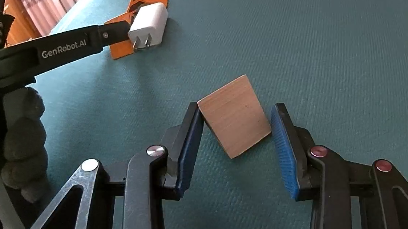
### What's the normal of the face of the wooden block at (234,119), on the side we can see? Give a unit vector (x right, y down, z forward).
x=0.15, y=0.15, z=-0.98

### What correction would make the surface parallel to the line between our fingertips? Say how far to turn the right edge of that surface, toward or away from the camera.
turn it 17° toward the camera

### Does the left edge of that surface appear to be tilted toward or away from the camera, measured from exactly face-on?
toward the camera

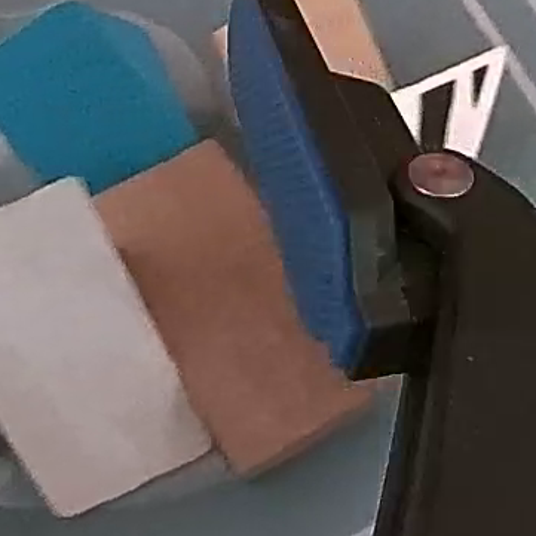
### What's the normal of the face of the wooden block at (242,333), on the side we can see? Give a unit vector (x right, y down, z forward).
x=0.00, y=-0.33, z=-0.94

